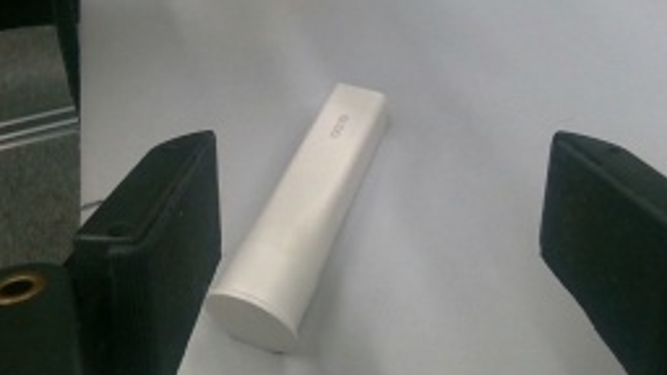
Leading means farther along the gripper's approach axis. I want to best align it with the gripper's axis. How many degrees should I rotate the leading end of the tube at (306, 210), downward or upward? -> Turn it 28° down.
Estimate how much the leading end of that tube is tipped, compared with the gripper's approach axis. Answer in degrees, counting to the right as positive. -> 24
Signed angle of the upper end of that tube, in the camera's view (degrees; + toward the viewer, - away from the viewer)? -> -36
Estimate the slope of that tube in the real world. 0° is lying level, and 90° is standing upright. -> 3°.
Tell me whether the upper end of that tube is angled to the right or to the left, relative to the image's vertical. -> Right.
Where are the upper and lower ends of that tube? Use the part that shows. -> (368, 88) and (241, 340)
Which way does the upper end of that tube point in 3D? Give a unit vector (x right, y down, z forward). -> (0.35, -0.72, 0.60)
